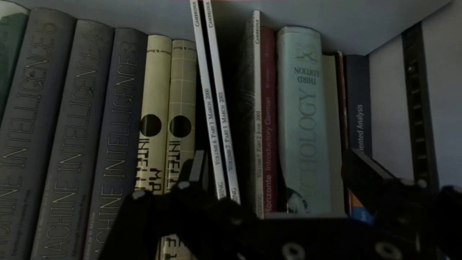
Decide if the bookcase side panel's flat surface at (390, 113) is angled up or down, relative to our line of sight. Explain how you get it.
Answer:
Normal (right, down, forward): [-0.99, -0.09, -0.15]
Result: Up.
